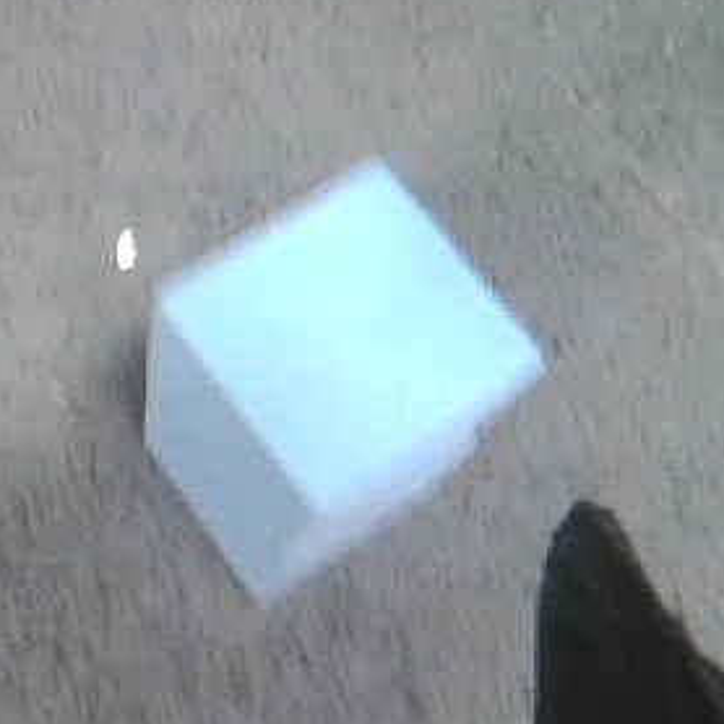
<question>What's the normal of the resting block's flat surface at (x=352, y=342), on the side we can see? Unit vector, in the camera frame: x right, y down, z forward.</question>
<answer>x=0.14, y=-0.32, z=-0.94</answer>
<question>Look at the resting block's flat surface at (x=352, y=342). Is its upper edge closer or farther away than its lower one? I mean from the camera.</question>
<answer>Farther away</answer>
